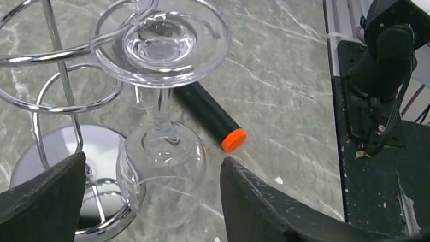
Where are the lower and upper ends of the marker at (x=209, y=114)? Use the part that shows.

(x=240, y=145) and (x=179, y=83)

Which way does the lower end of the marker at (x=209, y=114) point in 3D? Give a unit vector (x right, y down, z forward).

[0.64, 0.66, -0.39]

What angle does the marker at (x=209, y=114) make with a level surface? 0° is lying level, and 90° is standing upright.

0°.

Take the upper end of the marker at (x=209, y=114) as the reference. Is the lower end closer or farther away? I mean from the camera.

Closer.

